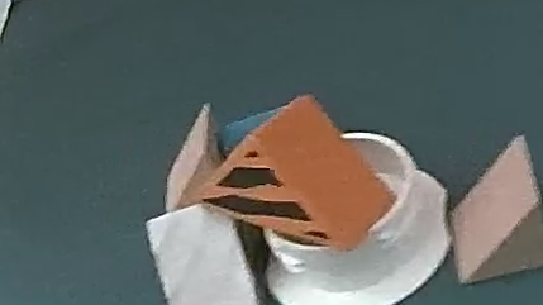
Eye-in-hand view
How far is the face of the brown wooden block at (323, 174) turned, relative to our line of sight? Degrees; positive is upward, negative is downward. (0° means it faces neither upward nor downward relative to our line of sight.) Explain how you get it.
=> Normal (right, down, forward): x=0.40, y=-0.48, z=-0.78
Result: 31
